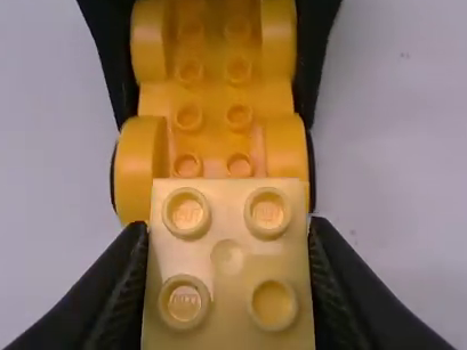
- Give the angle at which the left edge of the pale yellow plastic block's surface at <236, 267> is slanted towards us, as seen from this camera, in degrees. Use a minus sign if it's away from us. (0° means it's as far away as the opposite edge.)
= -2
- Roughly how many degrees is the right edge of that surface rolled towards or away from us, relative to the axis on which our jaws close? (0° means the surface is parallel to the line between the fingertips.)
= Towards by 2 deg
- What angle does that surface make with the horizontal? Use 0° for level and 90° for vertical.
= 6 deg
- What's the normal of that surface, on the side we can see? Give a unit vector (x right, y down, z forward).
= [-0.04, -0.22, -0.97]
